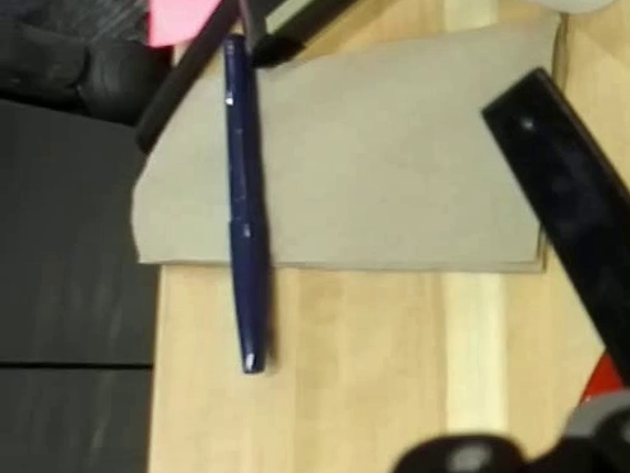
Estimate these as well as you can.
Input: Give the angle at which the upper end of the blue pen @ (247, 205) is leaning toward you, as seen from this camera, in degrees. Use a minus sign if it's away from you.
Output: -23
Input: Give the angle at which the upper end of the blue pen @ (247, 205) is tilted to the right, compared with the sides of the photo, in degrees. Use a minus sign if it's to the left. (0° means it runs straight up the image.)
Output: -3
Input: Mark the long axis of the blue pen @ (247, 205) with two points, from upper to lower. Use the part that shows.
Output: (238, 34) and (256, 372)
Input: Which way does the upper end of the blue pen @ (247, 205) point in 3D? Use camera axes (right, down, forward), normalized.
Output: [-0.06, -0.94, 0.35]
